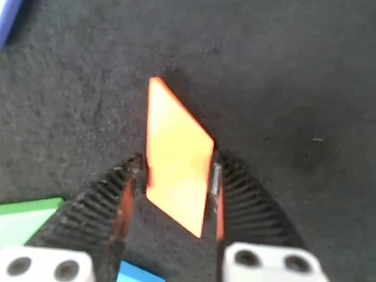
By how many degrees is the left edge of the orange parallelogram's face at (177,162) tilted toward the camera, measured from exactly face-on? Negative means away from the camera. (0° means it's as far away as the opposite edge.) 0
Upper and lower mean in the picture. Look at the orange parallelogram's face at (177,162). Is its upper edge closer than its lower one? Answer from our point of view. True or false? True.
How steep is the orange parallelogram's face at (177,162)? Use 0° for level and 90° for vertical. 1 degree.
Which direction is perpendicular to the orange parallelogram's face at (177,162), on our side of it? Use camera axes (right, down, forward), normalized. [0.03, 0.50, -0.87]
